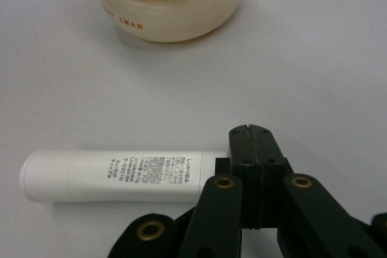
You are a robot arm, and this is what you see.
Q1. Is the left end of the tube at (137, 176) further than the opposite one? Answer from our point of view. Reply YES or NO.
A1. YES

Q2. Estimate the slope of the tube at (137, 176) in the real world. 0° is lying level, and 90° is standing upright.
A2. 1 deg

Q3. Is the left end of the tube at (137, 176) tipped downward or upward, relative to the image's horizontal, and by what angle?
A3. downward by 1 deg

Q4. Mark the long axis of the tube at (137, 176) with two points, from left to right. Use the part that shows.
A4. (18, 178) and (226, 175)

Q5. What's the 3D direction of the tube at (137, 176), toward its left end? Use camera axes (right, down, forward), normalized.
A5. [-0.99, 0.02, 0.16]

